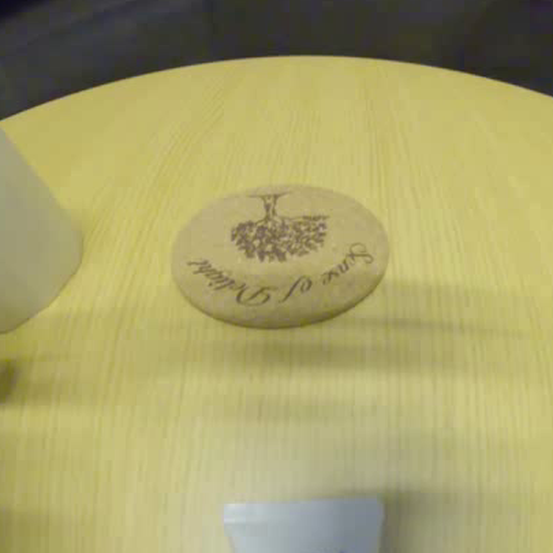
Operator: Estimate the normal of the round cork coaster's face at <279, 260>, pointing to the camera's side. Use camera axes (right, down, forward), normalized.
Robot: [-0.04, -0.67, -0.75]
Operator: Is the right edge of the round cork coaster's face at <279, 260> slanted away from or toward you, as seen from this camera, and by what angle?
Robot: 3 deg toward
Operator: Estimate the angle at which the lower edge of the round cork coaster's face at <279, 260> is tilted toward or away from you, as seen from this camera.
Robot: 44 deg toward
